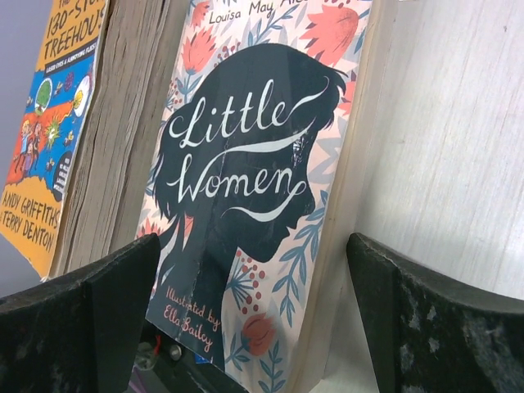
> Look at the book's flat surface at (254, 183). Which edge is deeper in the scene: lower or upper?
The upper edge.
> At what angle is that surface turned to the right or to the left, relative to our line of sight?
To the left by 39°.
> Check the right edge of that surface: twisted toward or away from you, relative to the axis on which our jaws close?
Toward me.
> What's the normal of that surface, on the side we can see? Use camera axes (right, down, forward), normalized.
(-0.60, -0.15, -0.79)
